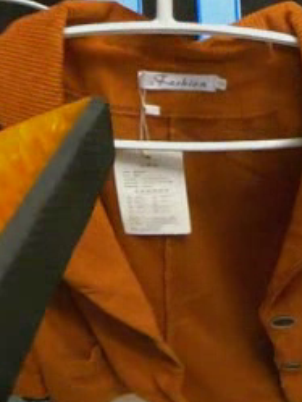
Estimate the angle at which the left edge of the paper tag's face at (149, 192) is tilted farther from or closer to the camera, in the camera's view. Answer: 2 degrees closer.
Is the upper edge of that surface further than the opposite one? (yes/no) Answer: No.
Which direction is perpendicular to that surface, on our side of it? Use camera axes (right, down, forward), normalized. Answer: (0.04, 0.48, -0.88)
